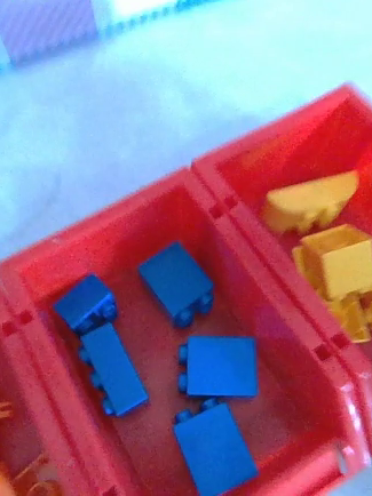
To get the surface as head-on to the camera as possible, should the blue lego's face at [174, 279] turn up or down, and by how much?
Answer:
Turn it down by 19 degrees.
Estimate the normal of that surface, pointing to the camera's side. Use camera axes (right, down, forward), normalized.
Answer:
[0.01, -0.39, -0.92]
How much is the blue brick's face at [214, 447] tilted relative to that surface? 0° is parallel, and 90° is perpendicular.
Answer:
1 degree.
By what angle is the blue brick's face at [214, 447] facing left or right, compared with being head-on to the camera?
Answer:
Right by 4 degrees.
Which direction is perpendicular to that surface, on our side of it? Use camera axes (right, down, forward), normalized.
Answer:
[0.01, -0.41, -0.91]
